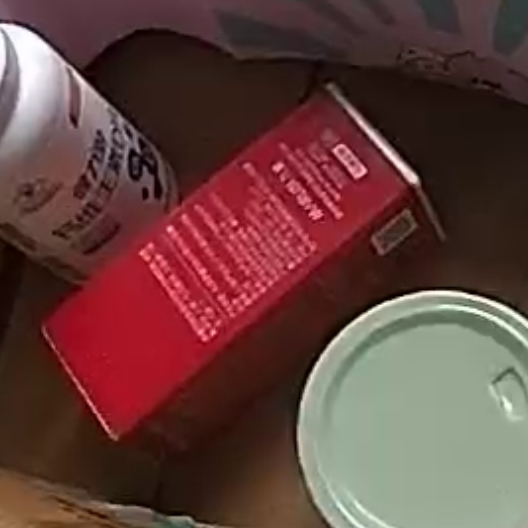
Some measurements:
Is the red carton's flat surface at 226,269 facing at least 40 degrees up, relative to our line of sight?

no

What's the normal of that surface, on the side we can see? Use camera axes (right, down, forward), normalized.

x=-0.31, y=-0.31, z=-0.90

